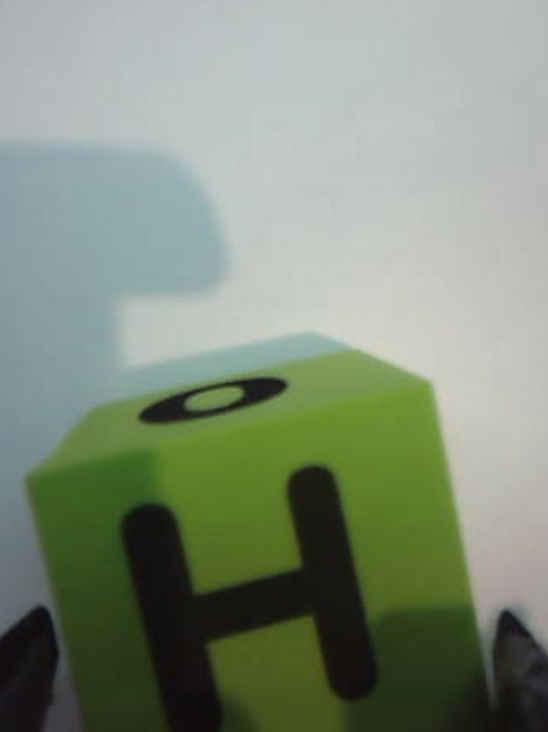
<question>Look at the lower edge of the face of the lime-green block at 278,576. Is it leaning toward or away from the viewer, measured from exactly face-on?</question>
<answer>away from the viewer</answer>
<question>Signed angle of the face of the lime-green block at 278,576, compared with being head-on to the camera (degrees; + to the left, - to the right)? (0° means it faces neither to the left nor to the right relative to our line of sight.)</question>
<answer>-1</answer>
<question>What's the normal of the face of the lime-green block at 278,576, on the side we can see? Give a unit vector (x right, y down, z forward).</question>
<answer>(0.00, 0.11, -0.99)</answer>
